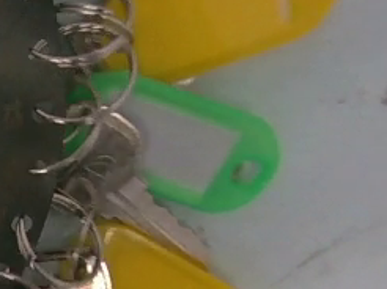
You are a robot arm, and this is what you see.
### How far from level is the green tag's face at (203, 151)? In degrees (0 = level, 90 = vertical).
5°.

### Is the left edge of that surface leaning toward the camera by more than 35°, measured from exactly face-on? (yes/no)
No.

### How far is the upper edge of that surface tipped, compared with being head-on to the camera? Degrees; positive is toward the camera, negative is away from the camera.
11

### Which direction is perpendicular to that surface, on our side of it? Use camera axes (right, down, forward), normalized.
(0.30, 0.16, -0.94)

